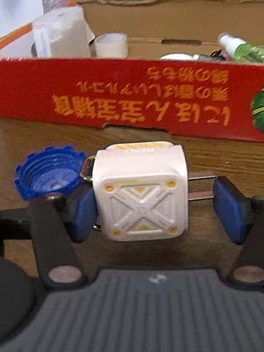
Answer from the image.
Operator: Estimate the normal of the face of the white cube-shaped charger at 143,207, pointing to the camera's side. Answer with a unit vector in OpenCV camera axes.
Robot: [0.00, 0.48, -0.88]
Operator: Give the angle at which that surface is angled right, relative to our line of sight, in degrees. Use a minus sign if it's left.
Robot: 2
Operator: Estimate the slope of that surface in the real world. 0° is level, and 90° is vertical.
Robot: 75°
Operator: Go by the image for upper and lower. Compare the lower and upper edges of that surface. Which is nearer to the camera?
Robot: Upper
